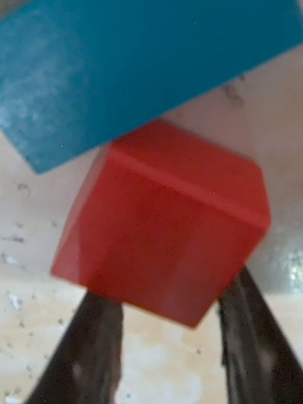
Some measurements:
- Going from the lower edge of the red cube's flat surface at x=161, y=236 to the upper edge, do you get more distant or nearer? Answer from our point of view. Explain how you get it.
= Normal (right, down, forward): x=-0.07, y=0.66, z=-0.75
Result: nearer
